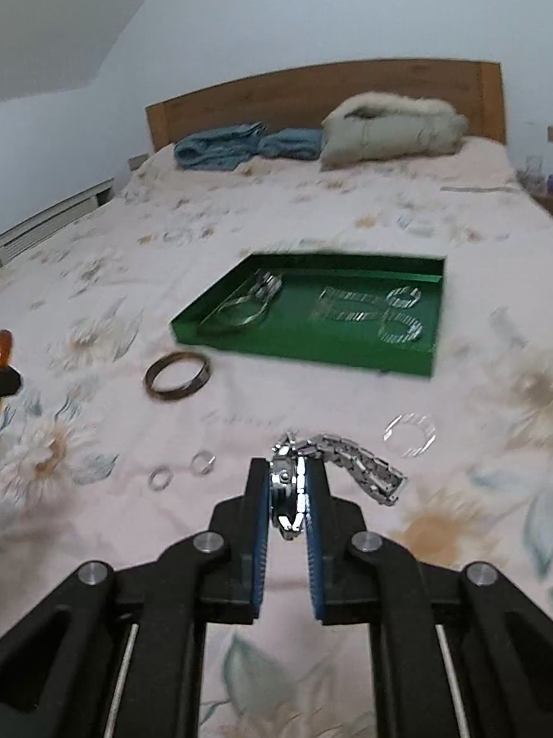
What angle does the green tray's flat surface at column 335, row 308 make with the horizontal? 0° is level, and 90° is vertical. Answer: 1 degree.
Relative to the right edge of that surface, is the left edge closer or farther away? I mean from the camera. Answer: Farther away.
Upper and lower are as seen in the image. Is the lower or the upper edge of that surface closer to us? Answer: The lower edge.
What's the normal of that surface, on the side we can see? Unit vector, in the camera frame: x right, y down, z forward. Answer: x=-0.18, y=-0.77, z=-0.61
